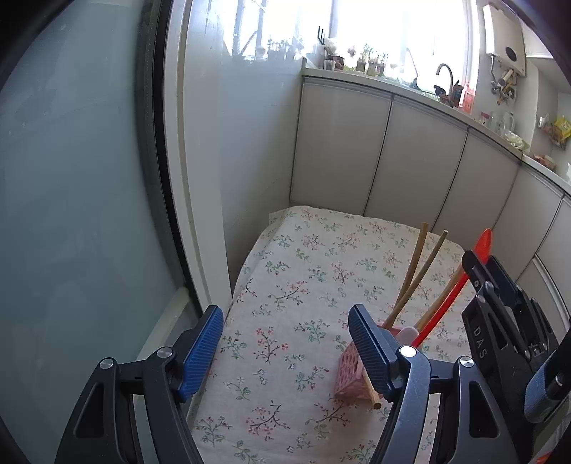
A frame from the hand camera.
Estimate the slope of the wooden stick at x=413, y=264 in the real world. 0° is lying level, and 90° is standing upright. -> 63 degrees
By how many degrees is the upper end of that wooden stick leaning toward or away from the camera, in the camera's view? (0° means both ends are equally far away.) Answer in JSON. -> {"direction": "toward", "degrees": 8}
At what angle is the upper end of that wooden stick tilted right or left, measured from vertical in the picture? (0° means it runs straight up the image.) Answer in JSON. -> {"direction": "right", "degrees": 19}
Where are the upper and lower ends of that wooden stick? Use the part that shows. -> x=426, y=222 and x=397, y=305
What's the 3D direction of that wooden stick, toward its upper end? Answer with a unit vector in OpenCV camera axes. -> (0.23, -0.96, -0.16)
